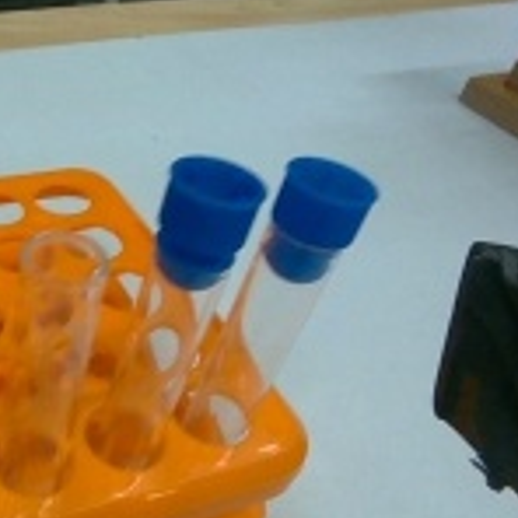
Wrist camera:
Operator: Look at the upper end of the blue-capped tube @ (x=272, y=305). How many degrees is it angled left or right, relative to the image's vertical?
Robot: right by 28°
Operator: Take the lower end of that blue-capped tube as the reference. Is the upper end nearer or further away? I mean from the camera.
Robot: nearer
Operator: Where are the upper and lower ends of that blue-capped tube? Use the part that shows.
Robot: (x=346, y=166) and (x=201, y=439)
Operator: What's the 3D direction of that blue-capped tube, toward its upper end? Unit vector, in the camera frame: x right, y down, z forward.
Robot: [0.35, -0.74, -0.57]
